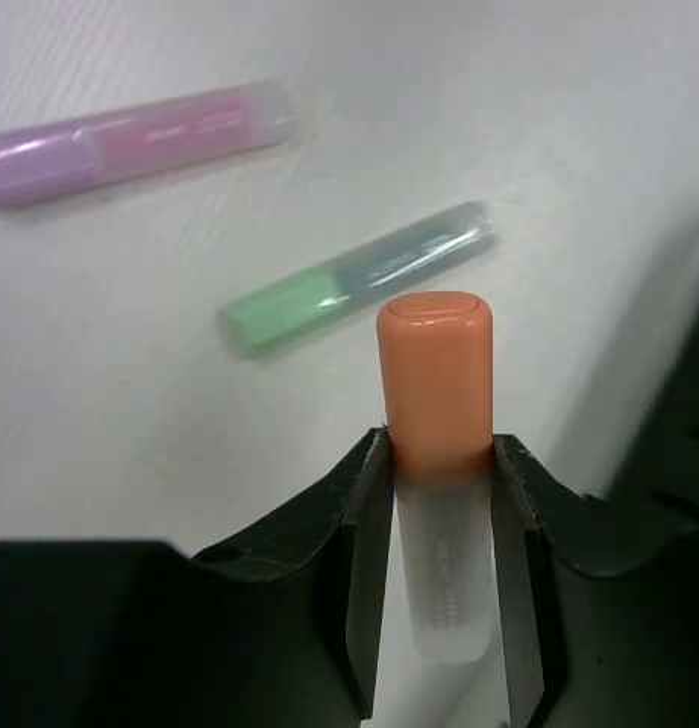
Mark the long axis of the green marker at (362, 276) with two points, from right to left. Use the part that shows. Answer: (490, 219) and (231, 334)
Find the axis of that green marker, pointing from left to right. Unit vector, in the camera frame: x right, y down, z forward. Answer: (0.88, -0.44, 0.16)
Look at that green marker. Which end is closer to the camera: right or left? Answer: left
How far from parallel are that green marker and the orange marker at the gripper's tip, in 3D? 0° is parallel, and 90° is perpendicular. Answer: 77 degrees
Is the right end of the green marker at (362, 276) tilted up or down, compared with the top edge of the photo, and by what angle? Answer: up by 24 degrees
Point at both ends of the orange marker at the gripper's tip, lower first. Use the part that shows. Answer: (448, 662) and (434, 292)
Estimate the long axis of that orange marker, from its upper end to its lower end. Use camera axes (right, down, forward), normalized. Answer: (0.10, 0.88, 0.47)
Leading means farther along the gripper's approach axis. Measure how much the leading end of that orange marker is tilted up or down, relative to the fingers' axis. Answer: up by 69 degrees
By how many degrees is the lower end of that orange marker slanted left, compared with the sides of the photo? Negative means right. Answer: -2
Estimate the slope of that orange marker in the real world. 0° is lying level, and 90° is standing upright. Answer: 23 degrees
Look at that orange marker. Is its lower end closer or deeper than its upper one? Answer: deeper
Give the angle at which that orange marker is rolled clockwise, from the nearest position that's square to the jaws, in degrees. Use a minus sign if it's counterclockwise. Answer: -1
